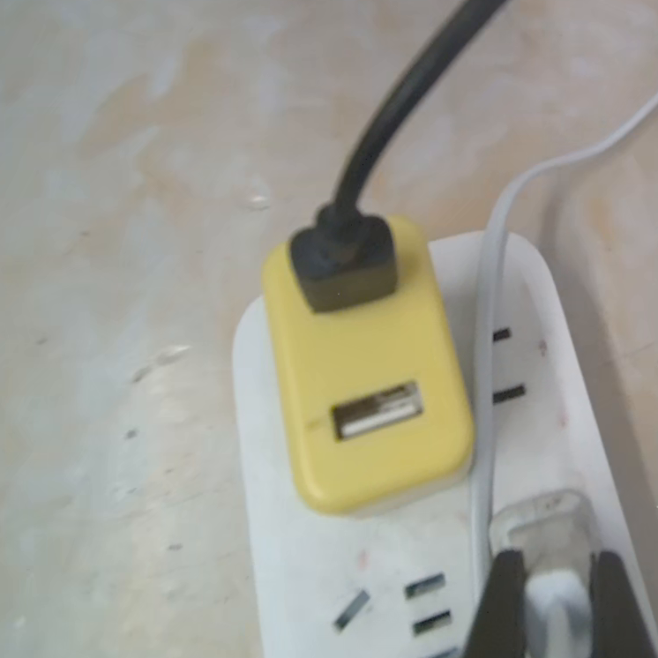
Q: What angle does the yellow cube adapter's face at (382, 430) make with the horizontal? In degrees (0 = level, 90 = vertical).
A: 2 degrees
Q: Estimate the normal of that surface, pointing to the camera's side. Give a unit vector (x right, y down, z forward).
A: (-0.17, -0.19, -0.97)
